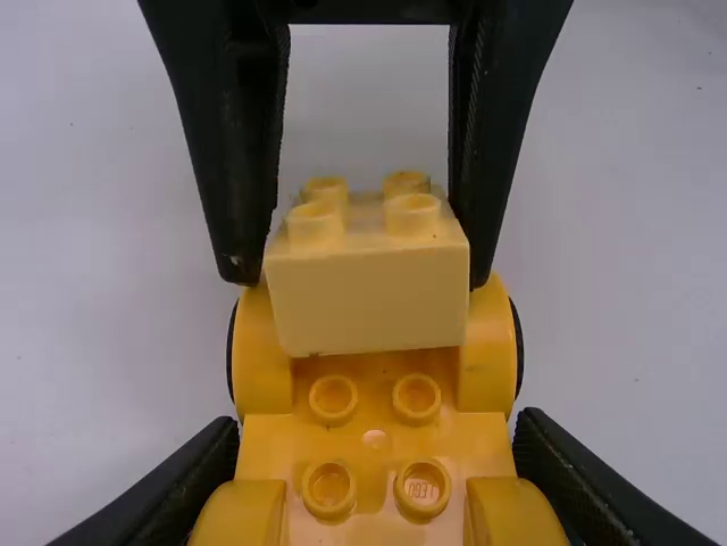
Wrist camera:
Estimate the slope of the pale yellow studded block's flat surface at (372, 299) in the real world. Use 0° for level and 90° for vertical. 64 degrees
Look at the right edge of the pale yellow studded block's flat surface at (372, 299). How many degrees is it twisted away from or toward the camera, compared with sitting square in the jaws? away by 1 degree
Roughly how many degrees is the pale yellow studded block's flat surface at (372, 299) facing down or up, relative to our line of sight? down by 28 degrees
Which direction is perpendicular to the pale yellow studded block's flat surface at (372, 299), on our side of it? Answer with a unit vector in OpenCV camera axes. x=0.00, y=0.42, z=-0.91
